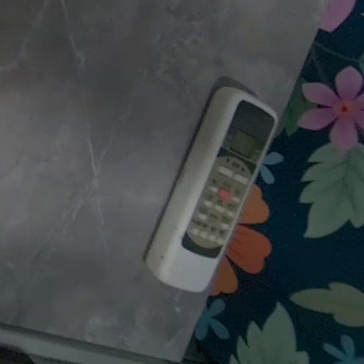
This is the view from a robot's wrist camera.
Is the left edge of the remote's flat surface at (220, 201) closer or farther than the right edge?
closer
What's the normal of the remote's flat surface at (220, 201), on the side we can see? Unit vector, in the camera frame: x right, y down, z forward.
[0.77, 0.35, -0.54]
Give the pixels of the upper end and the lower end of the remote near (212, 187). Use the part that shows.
(251, 86) and (173, 289)
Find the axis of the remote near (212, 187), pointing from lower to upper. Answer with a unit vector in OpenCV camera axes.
[0.38, -0.93, -0.04]
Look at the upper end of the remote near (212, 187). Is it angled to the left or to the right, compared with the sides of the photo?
right
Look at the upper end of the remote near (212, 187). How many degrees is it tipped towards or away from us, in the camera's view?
2 deg towards
